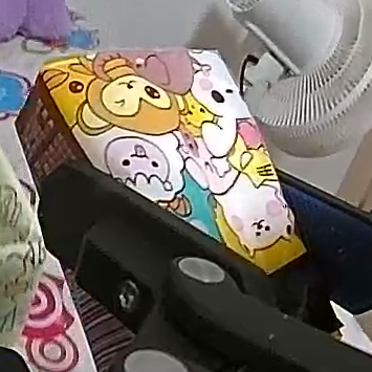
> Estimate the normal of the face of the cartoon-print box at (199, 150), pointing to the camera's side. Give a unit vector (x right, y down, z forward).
[0.56, -0.49, -0.67]
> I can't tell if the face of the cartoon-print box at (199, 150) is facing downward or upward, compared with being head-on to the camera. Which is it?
Up.
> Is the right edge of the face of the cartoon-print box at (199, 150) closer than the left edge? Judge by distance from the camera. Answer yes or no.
No.
